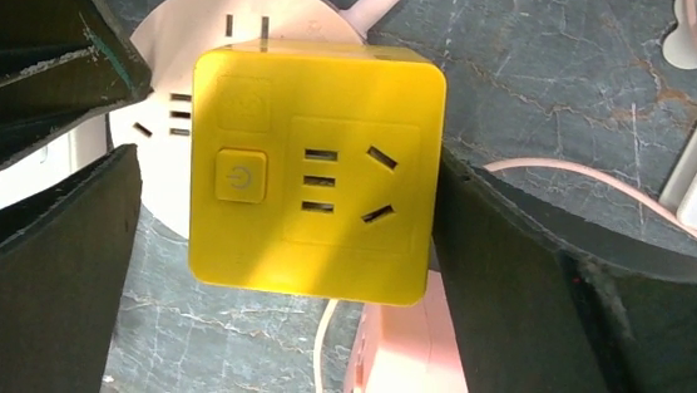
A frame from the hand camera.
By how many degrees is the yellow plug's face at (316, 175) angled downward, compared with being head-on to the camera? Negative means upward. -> 16
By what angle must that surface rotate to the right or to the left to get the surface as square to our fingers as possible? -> Turn it to the right by 7°.
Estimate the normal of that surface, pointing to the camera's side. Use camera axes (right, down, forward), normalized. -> (0.02, 0.31, -0.95)
